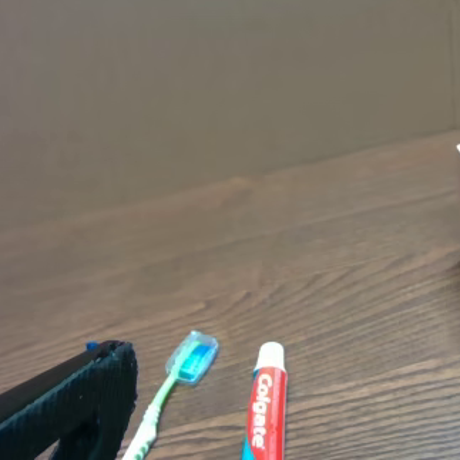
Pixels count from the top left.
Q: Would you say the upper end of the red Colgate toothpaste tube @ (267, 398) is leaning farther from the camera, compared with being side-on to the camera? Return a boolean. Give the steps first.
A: Ends: upper (273, 342); lower (261, 459)
Axis, lower to upper (right, down, forward): [0.16, -0.63, 0.76]
Result: True
